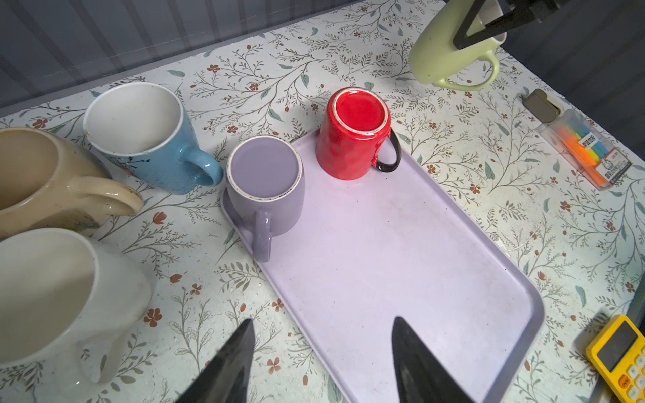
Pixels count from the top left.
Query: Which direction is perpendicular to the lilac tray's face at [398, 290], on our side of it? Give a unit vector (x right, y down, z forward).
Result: x=0.14, y=-0.41, z=-0.90
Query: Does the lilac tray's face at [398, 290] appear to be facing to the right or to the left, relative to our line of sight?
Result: Right.
